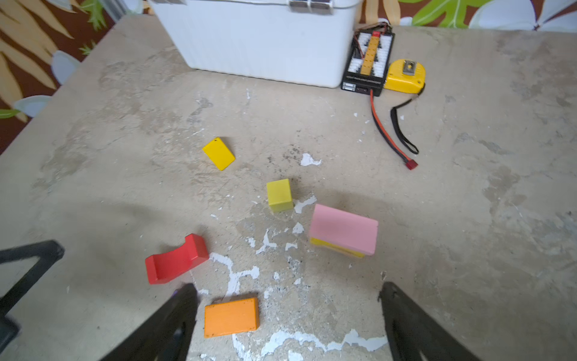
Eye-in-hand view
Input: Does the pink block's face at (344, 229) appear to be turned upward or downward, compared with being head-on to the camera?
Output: upward
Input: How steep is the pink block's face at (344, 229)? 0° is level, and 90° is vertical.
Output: 1°
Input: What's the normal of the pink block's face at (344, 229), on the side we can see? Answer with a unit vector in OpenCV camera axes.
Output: x=-0.09, y=-0.41, z=-0.91
